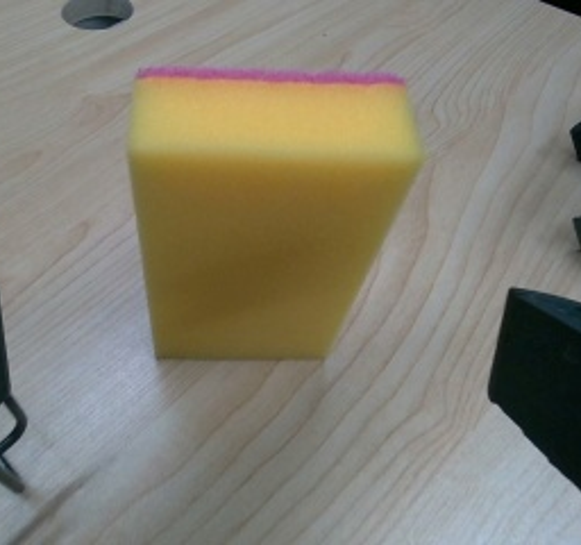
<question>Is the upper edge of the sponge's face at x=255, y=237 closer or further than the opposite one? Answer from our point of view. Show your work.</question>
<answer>Normal (right, down, forward): [0.11, 0.82, -0.57]
Result: Closer.</answer>
